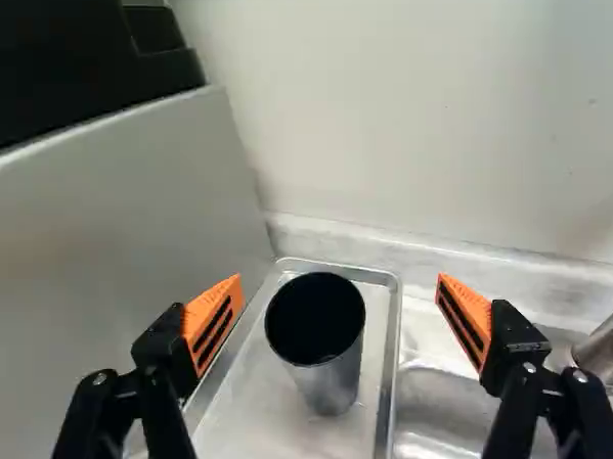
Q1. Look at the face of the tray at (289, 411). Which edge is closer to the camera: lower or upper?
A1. The lower edge

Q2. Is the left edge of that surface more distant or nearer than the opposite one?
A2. More distant

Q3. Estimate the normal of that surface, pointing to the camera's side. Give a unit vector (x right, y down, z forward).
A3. (-0.17, -0.76, -0.62)

